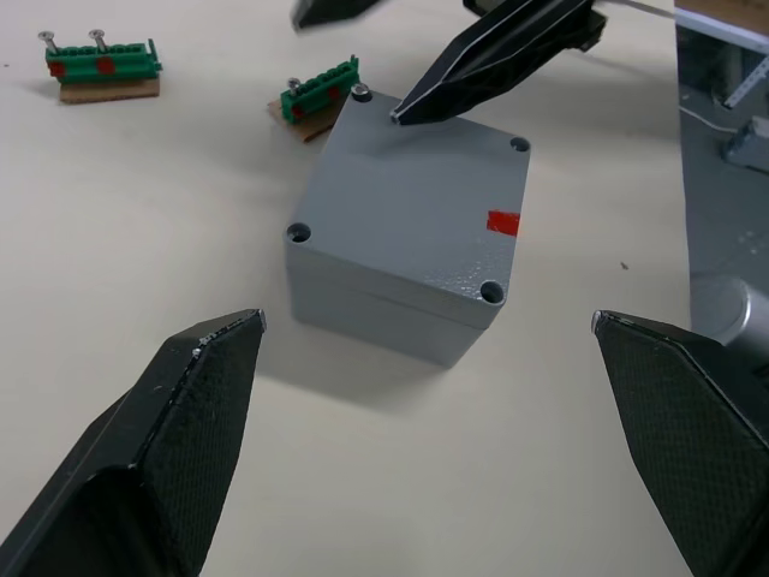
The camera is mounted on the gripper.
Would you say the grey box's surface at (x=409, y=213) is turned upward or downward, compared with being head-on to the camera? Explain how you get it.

Normal (right, down, forward): x=0.14, y=-0.45, z=-0.88
Result: Up

